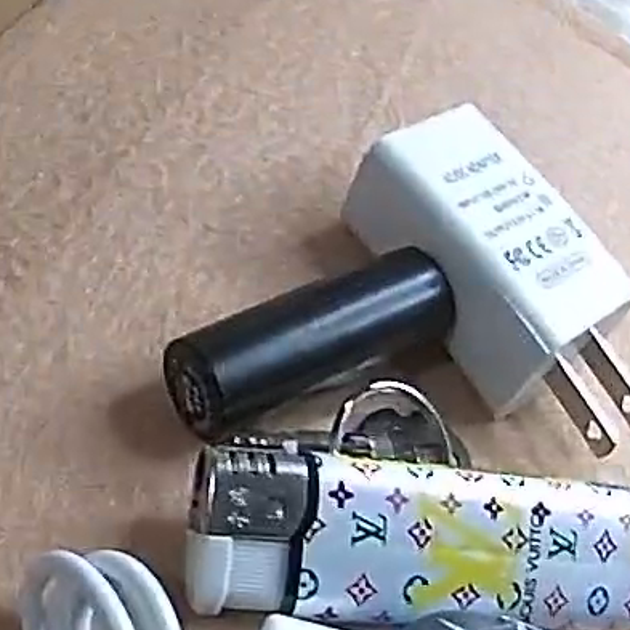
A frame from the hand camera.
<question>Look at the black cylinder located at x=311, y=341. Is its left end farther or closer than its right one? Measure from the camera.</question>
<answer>closer</answer>
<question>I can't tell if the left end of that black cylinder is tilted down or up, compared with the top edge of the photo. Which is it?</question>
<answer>down</answer>
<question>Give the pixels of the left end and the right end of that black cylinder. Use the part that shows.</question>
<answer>x=173, y=401 and x=447, y=282</answer>
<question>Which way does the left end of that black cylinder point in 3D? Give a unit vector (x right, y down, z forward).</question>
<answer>[-0.76, 0.32, -0.56]</answer>
